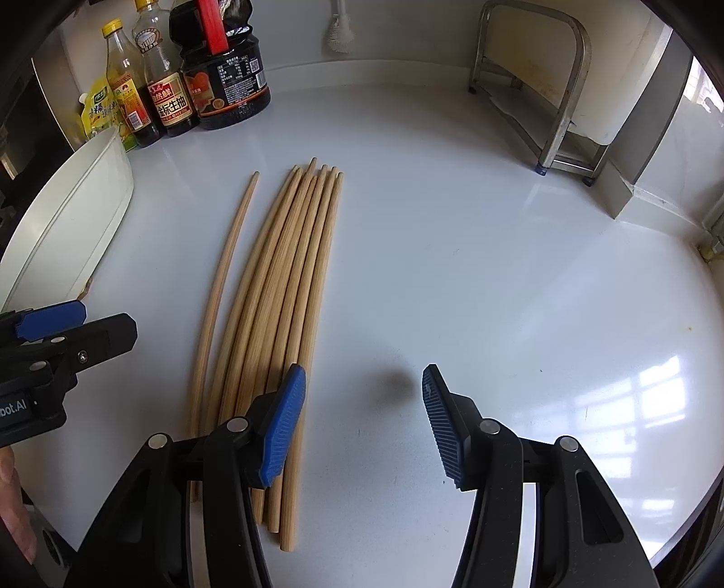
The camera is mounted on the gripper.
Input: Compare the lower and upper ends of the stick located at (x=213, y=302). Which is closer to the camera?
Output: lower
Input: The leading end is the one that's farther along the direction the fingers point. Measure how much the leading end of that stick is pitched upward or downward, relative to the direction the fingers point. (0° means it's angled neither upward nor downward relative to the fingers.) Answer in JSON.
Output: {"direction": "up", "degrees": 50}
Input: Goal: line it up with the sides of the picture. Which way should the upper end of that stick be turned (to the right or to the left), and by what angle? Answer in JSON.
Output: {"turn": "left", "degrees": 14}
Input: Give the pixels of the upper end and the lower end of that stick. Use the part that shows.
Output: (x=258, y=171) and (x=192, y=437)
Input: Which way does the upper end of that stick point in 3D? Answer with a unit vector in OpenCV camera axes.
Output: x=0.01, y=-0.88, z=0.48
